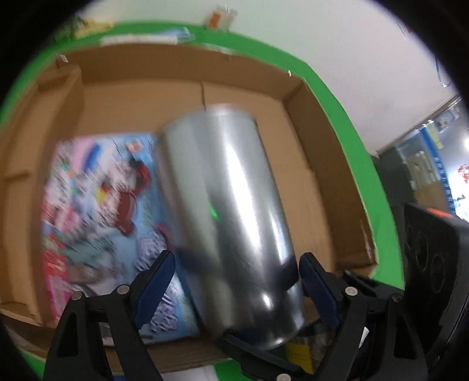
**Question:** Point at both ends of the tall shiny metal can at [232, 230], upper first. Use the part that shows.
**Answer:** [201, 109] and [267, 349]

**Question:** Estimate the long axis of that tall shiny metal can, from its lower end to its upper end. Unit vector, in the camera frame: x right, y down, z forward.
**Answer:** (-0.26, -0.95, 0.17)

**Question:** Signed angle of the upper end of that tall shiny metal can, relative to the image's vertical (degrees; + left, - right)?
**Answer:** 15

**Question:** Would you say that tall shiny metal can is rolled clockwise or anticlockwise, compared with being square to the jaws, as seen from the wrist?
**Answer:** Anticlockwise

